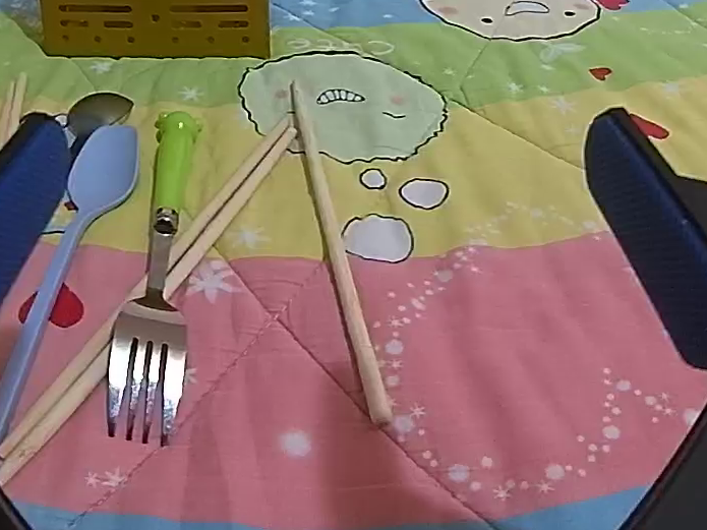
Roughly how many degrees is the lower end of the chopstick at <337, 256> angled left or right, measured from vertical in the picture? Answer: Right by 15°.
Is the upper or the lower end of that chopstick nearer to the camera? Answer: The lower end.
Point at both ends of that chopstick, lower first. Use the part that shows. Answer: <384, 427> and <293, 82>
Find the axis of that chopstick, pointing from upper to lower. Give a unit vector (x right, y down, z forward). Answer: x=0.19, y=0.70, z=-0.69
